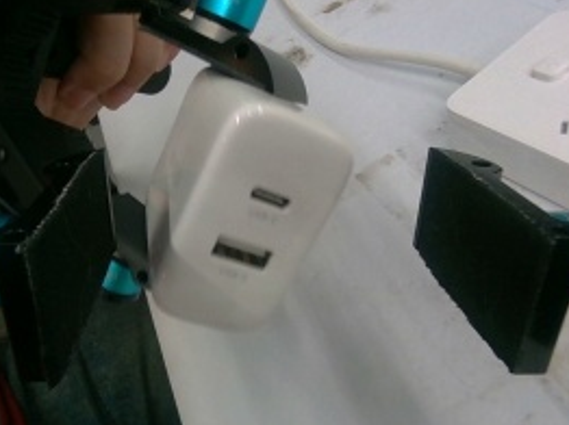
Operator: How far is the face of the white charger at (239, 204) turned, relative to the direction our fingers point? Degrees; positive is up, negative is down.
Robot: -7
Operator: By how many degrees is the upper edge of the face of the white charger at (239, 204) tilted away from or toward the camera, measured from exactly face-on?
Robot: 25° toward
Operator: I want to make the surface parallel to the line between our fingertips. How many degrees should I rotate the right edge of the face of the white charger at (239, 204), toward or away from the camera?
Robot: turn it 1° toward the camera
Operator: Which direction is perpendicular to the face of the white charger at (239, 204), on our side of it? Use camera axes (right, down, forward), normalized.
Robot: (0.12, 0.44, -0.89)
